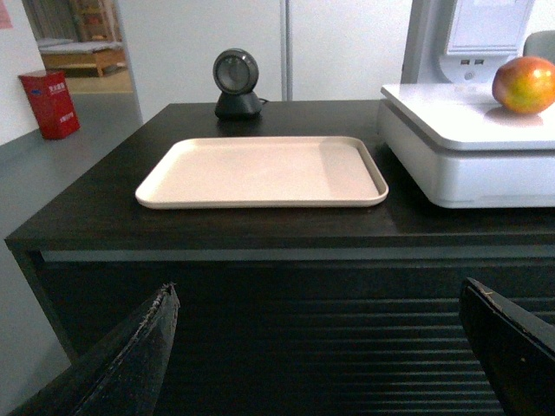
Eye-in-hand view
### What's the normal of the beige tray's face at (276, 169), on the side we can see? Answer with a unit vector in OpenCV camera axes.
(-0.04, -0.86, -0.50)

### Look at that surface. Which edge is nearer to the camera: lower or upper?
The lower edge

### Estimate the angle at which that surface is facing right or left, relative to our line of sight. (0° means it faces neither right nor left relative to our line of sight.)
6 degrees left

